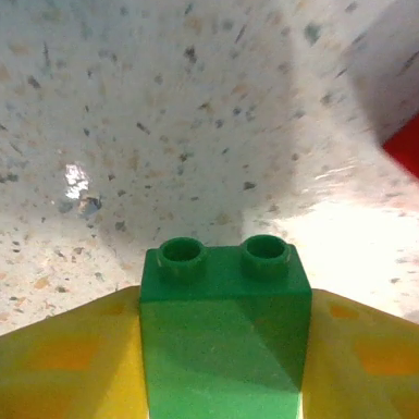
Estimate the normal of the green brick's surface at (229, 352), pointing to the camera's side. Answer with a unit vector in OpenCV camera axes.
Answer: x=0.04, y=0.46, z=-0.89
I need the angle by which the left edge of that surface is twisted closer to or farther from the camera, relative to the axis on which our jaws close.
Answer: 5 degrees closer
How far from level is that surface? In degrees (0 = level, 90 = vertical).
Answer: 1 degree
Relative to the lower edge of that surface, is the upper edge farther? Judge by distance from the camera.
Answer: Nope
